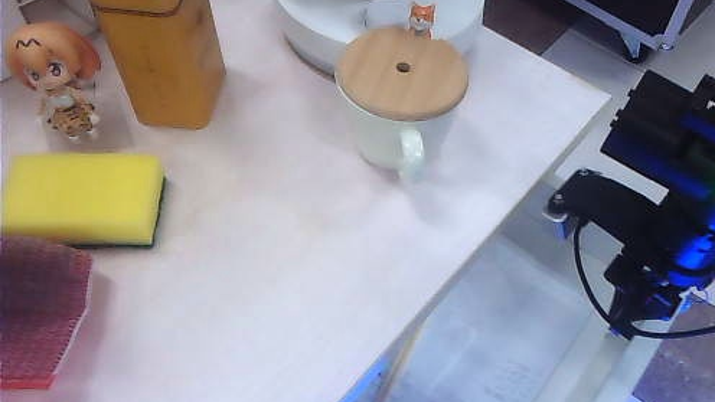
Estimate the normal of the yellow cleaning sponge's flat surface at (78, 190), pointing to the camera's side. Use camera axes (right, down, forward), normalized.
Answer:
(0.00, -0.59, -0.81)
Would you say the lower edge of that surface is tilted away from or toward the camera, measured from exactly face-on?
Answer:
toward
